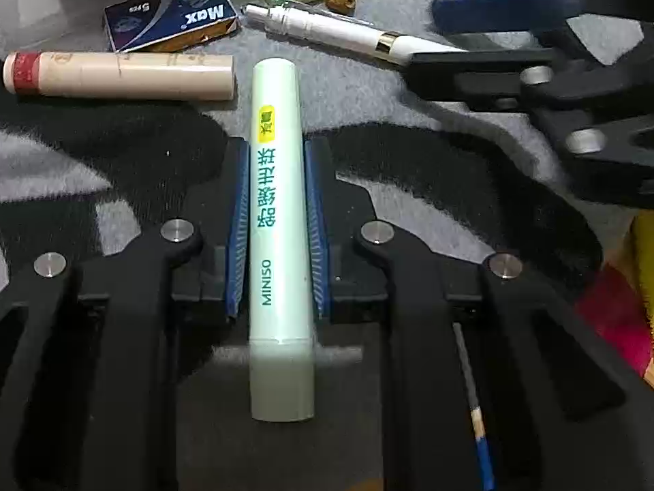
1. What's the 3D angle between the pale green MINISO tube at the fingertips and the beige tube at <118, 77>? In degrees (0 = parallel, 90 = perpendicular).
87°
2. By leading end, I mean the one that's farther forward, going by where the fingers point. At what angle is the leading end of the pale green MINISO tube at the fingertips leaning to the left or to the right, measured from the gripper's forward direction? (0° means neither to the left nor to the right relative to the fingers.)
2° left
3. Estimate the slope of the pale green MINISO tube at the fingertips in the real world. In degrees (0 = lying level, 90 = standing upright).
7°
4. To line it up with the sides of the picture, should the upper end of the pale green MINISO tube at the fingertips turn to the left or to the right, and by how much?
turn it 2° right
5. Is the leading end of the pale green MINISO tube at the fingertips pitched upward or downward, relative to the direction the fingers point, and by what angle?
28° up
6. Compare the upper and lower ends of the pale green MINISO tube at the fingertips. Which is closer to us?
lower
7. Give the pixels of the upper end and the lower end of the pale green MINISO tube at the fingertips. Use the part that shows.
<273, 58> and <286, 422>
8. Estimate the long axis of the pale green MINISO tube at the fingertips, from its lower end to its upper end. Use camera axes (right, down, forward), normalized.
[-0.09, -0.94, 0.32]
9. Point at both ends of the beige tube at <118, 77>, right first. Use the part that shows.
<236, 81> and <2, 71>
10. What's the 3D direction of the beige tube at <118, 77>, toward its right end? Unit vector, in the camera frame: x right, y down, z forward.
[0.97, -0.06, 0.24]
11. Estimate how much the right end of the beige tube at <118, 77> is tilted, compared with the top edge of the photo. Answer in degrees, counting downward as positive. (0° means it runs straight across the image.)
2
